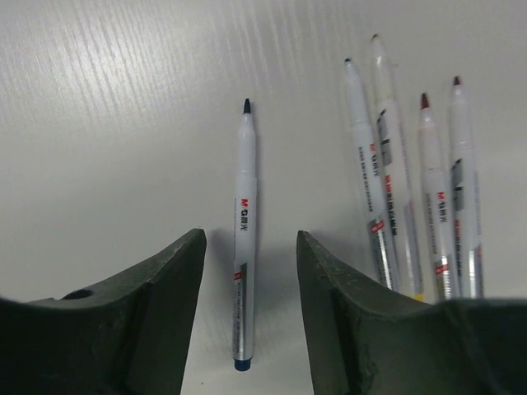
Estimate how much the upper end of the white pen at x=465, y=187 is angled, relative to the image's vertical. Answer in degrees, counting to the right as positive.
-4
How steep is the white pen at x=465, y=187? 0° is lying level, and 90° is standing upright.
3°
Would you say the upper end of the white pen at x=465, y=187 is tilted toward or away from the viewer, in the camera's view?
toward the viewer
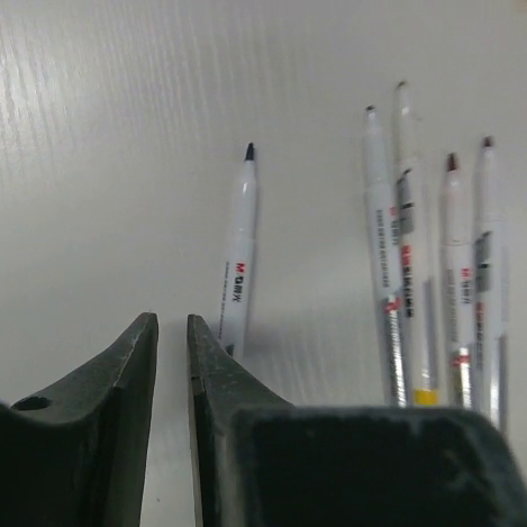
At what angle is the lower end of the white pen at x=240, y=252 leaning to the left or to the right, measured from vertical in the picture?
to the left by 5°
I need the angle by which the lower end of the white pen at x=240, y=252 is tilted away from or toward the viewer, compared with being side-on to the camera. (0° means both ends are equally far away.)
away from the viewer by 3°
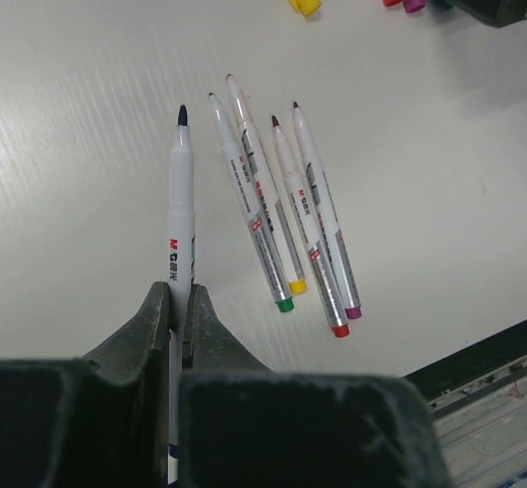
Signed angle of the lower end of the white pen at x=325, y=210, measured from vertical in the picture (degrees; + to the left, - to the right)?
-16
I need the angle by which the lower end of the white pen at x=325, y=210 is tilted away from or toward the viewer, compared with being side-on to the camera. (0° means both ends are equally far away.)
away from the viewer by 2°
